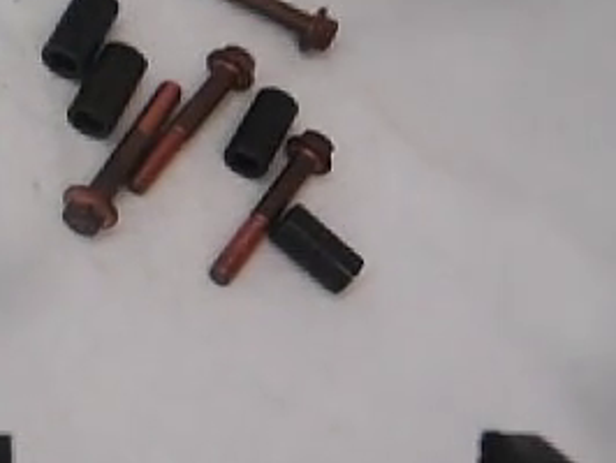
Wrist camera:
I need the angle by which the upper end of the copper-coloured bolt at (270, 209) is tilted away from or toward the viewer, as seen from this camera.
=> Away by 27 deg.
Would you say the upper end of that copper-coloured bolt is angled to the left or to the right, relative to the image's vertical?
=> Right.
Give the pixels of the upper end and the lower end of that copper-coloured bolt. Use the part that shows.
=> (324, 135) and (216, 283)
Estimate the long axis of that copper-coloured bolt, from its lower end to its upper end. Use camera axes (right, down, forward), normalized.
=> [0.51, -0.73, 0.46]
